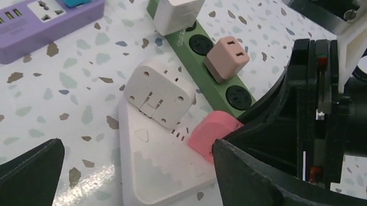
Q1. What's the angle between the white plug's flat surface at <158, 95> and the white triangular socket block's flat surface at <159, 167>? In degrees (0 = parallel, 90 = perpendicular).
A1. 85 deg

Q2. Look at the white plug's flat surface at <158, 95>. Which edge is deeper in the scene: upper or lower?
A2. lower

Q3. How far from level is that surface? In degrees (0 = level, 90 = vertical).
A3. 75 deg

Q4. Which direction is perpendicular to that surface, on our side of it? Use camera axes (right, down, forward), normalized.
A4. (-0.27, 0.57, -0.78)

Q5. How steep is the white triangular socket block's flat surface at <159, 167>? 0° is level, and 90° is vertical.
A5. 10 deg

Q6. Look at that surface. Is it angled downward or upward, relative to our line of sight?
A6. up

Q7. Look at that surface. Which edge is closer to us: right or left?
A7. left

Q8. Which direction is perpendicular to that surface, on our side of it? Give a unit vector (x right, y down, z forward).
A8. (0.46, -0.56, -0.69)

